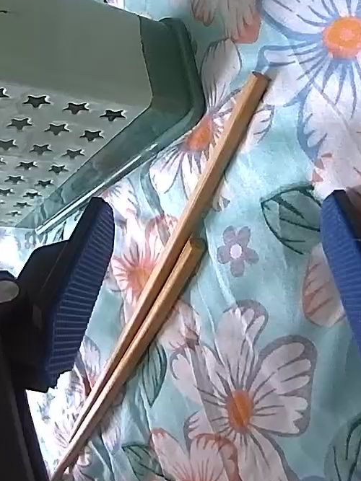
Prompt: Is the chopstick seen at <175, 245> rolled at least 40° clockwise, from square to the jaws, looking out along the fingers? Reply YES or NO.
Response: NO

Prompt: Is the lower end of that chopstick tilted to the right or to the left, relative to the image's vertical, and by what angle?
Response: 28° left

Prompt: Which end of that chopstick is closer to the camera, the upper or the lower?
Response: upper

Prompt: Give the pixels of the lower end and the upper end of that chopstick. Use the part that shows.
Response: <85, 411> and <263, 74>

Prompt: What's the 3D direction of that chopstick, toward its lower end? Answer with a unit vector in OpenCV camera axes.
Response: [-0.41, 0.78, 0.48]

